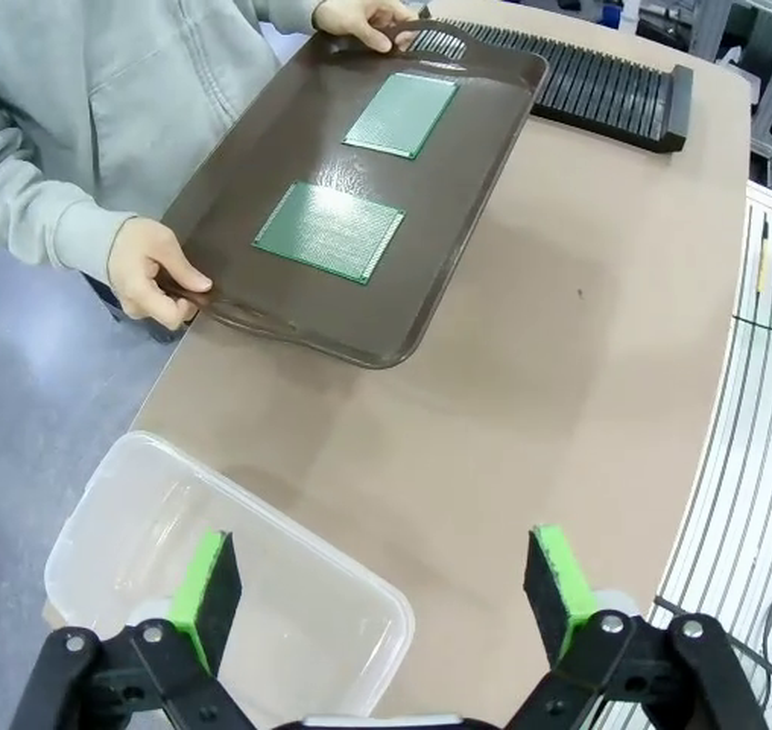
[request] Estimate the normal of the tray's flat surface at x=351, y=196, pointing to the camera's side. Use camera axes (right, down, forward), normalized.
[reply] x=-0.19, y=-0.37, z=-0.91
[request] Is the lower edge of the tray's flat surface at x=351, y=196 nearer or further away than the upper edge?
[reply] Nearer.
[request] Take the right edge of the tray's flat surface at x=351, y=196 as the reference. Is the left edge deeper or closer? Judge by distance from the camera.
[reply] Deeper.
